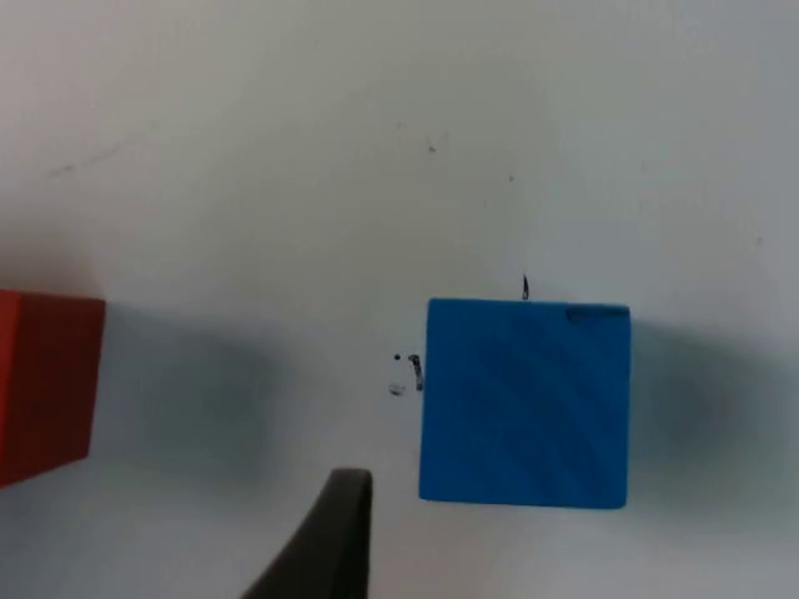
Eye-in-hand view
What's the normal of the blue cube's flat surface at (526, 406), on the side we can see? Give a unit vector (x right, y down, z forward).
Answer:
x=-0.05, y=-0.12, z=-0.99
